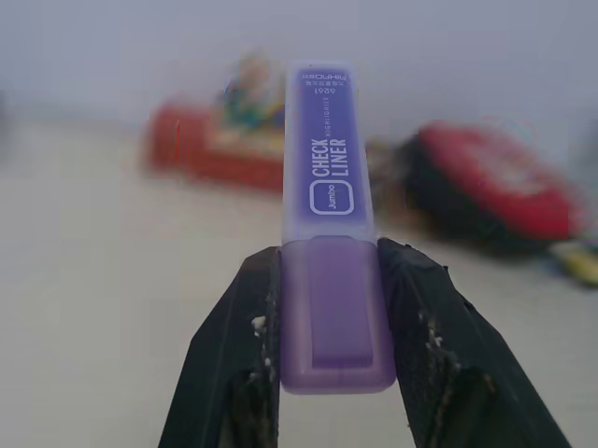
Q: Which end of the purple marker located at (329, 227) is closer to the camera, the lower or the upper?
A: the lower end
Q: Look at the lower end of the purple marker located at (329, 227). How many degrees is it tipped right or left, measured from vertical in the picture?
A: 4° right
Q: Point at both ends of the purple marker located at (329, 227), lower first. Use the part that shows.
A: (340, 393) and (317, 62)
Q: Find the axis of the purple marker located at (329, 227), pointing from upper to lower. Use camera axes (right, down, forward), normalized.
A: [0.01, 0.81, -0.59]
